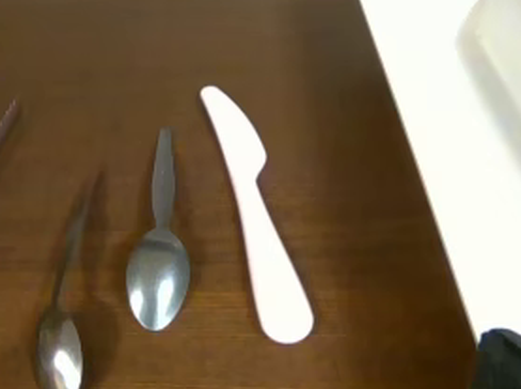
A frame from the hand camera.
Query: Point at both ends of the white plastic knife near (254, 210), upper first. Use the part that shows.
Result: (221, 82) and (289, 344)
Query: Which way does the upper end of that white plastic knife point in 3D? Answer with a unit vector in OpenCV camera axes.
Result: (-0.20, -0.73, 0.66)
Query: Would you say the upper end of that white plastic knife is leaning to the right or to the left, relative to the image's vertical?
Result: Left.
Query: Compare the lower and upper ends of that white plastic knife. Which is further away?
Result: Upper.
